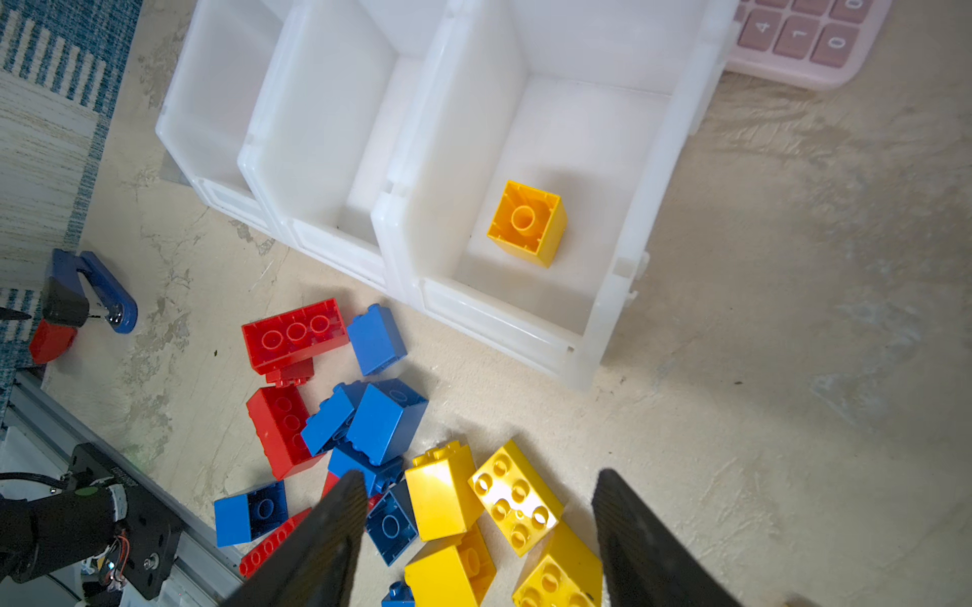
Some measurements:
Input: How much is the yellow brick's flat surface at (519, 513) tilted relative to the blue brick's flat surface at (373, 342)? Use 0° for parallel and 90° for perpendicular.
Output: 2 deg
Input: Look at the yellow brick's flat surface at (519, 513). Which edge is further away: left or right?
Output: left
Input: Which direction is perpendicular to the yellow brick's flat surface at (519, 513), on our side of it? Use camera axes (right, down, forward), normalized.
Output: [-0.33, -0.12, -0.94]
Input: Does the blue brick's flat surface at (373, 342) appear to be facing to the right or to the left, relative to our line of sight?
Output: left
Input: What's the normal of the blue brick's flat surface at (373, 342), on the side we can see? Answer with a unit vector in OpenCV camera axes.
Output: [-0.33, -0.09, -0.94]
